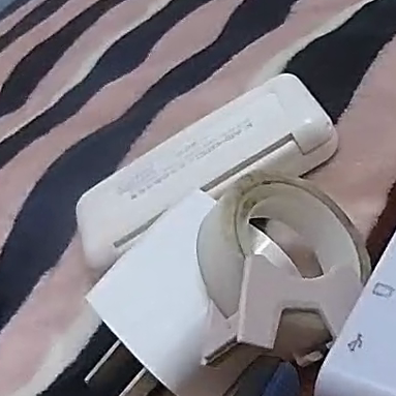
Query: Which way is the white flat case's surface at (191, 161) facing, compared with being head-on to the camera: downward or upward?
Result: Upward.
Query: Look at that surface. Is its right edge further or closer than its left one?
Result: Closer.
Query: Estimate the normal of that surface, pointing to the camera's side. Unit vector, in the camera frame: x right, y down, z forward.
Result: x=-0.46, y=-0.64, z=-0.61
